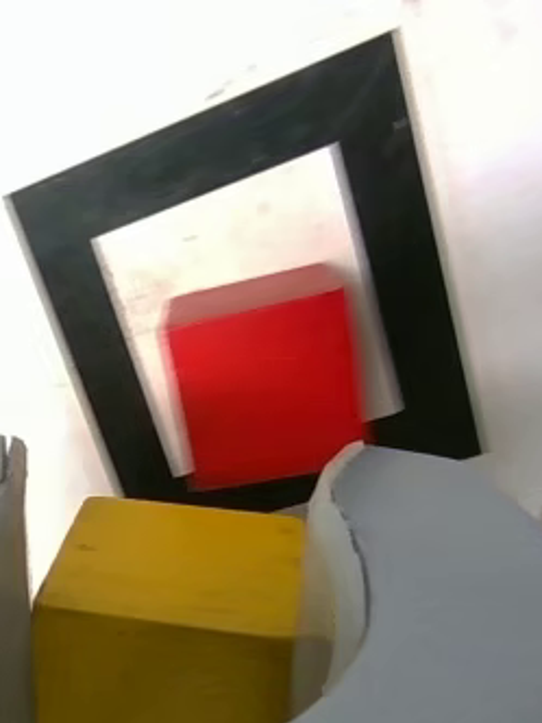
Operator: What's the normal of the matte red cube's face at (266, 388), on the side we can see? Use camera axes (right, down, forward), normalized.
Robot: x=0.04, y=0.28, z=-0.96
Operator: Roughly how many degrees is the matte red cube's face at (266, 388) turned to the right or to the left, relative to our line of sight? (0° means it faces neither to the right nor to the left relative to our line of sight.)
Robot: 2 deg to the right
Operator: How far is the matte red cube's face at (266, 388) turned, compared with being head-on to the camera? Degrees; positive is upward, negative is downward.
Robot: -18
